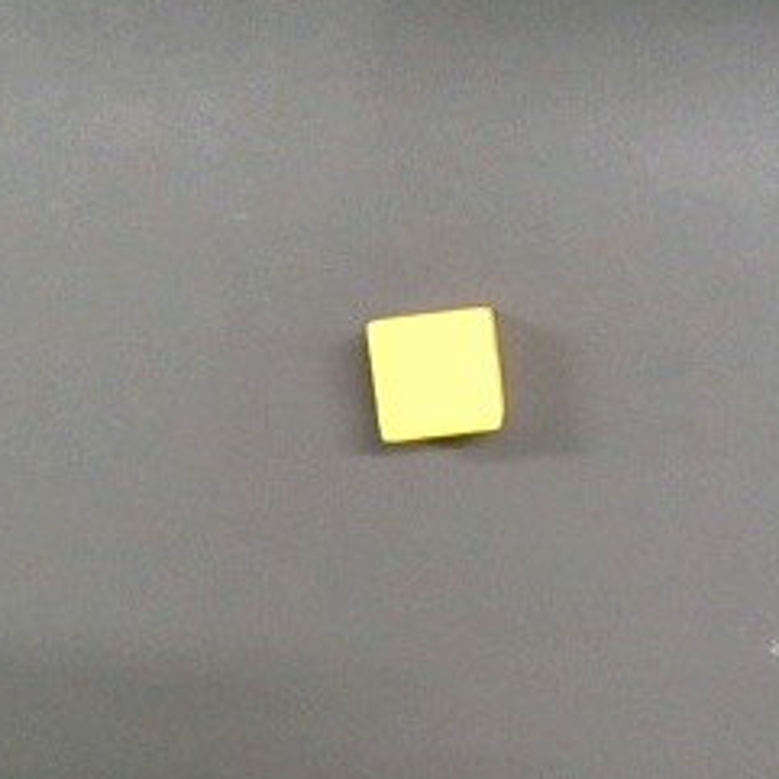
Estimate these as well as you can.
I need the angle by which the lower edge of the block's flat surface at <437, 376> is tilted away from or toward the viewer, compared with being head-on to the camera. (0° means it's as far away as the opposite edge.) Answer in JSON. {"direction": "away", "degrees": 3}
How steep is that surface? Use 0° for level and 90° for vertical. 1 degree.
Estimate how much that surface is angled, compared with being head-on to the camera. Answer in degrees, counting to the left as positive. 3
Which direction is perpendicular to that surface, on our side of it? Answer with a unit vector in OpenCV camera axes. (-0.10, 0.07, -0.99)
